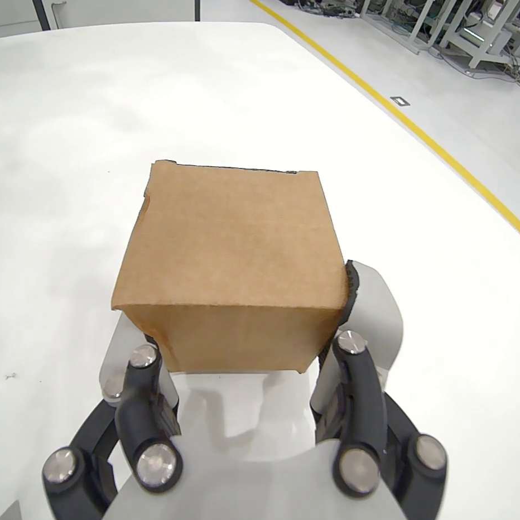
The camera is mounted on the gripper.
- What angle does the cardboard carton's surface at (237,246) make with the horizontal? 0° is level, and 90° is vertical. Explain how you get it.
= Normal (right, down, forward): x=0.07, y=-0.61, z=-0.79
Up: x=0.12, y=-0.56, z=-0.82
Result: 4 degrees
